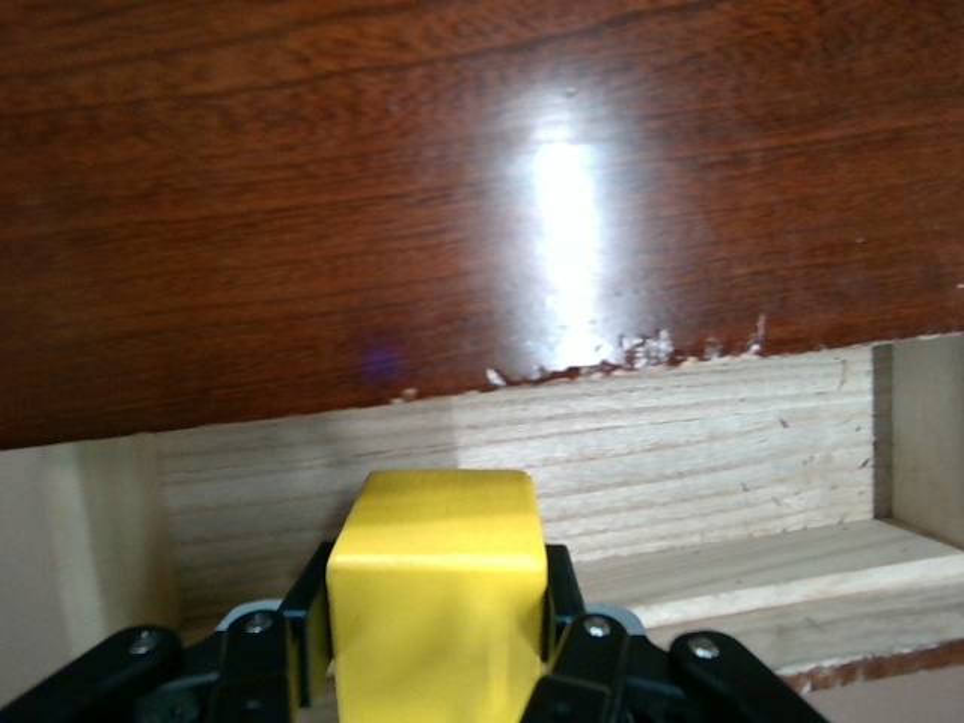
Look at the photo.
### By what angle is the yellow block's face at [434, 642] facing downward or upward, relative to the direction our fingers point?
Down by 5 deg

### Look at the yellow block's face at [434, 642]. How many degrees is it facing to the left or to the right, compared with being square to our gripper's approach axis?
Right by 1 deg

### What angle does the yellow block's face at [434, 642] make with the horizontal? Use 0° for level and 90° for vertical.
11 deg

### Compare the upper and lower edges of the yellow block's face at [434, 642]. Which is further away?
Lower

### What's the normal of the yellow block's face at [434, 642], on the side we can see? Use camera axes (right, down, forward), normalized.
[0.01, 0.20, -0.98]

